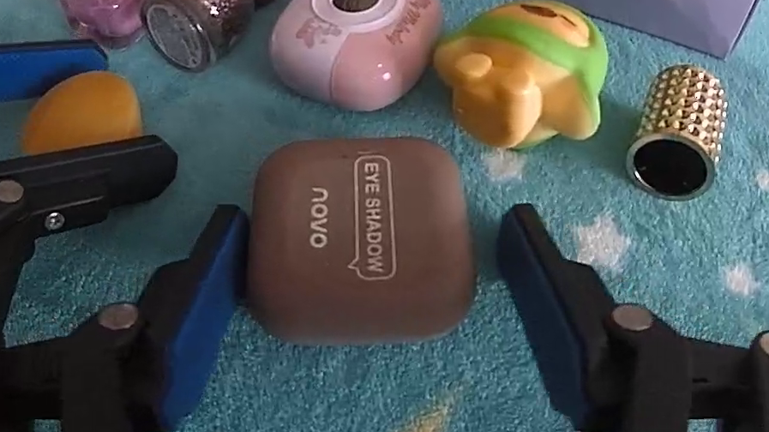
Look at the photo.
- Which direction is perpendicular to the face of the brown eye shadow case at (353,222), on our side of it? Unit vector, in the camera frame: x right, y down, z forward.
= (0.00, -0.46, -0.89)
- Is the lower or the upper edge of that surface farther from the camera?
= Upper
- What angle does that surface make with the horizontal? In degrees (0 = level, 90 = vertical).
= 1 deg
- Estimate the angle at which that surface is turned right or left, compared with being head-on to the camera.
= 3 deg left
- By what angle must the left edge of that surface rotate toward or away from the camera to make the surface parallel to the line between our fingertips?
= Turn it 1 deg toward the camera
